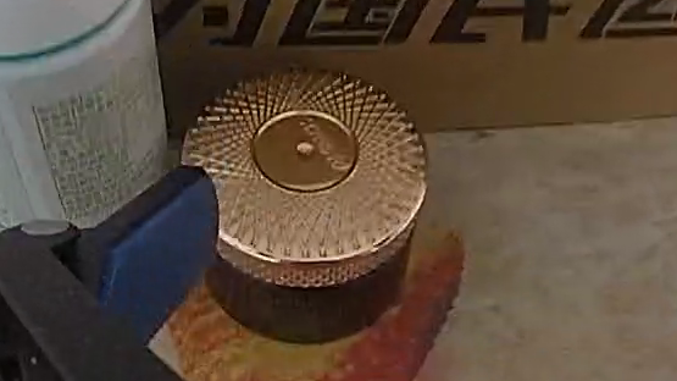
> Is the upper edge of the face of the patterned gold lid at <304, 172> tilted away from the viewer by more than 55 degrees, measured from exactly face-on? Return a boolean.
False
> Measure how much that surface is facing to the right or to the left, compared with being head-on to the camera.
2 degrees to the right
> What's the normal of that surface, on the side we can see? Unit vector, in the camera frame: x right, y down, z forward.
[0.06, -0.54, -0.84]
